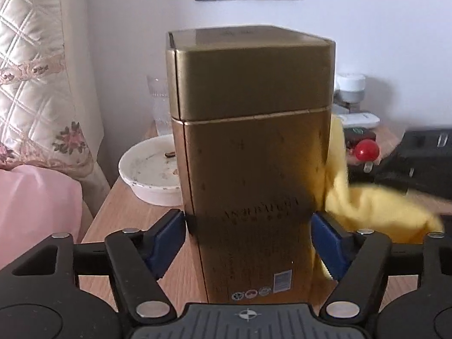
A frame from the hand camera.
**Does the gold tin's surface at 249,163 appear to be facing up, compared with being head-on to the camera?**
nope

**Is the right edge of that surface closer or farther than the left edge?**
farther

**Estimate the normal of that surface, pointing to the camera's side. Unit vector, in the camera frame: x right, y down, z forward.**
[0.17, 0.41, -0.90]

